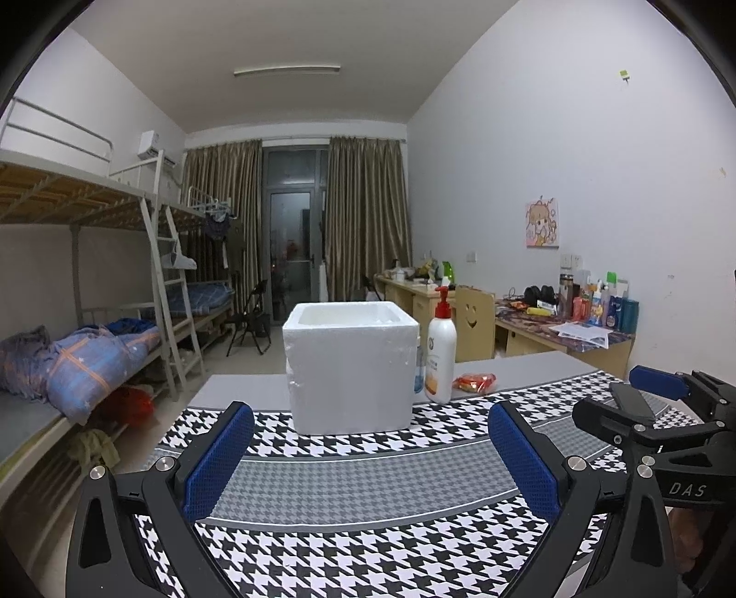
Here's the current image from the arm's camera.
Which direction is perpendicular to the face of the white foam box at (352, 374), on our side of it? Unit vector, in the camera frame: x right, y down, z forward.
(0.13, 0.16, -0.98)
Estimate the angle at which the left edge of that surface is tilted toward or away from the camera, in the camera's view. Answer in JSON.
{"direction": "toward", "degrees": 5}
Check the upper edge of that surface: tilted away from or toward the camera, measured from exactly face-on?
toward
